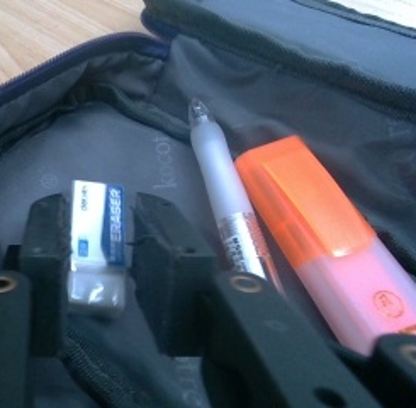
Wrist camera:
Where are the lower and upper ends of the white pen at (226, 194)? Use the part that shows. (263, 295) and (191, 99)
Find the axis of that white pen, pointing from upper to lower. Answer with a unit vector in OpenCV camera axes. [0.26, 0.85, -0.46]
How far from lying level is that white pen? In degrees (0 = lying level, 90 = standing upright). 0 degrees.
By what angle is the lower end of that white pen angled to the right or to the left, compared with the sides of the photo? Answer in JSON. {"direction": "right", "degrees": 20}
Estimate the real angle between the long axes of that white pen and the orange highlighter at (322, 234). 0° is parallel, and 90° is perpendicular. 13 degrees.
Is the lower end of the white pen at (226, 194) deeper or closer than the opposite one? Closer.
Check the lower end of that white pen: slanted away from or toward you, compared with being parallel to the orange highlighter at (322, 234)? Toward.
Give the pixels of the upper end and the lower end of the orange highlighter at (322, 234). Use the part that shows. (261, 143) and (398, 346)
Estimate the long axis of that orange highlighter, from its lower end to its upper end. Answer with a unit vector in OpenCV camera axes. [-0.43, -0.85, 0.29]
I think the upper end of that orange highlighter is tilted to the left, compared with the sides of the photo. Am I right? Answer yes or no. Yes.
